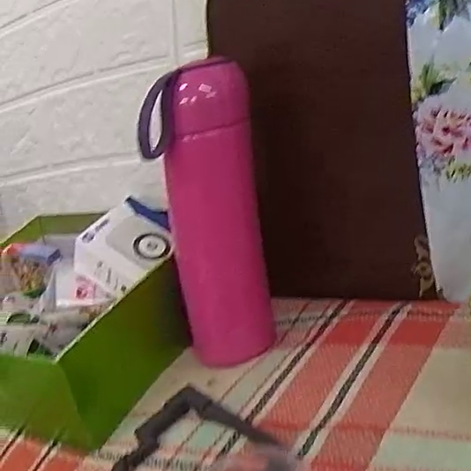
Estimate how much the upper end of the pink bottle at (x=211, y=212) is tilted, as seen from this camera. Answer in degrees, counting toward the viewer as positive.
13
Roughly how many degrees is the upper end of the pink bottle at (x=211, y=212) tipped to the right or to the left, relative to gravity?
to the right by 8 deg
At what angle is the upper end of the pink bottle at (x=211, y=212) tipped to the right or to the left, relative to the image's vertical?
to the left by 7 deg
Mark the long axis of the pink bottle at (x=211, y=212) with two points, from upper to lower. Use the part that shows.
(x=200, y=59) and (x=239, y=362)
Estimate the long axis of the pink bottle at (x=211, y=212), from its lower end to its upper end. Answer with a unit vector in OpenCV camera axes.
[-0.18, -0.95, -0.25]
